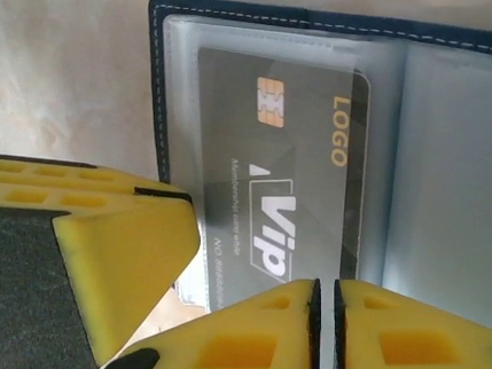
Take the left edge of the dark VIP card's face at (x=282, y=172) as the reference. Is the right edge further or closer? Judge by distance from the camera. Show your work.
Normal (right, down, forward): x=-0.72, y=0.29, z=-0.62
Result: closer
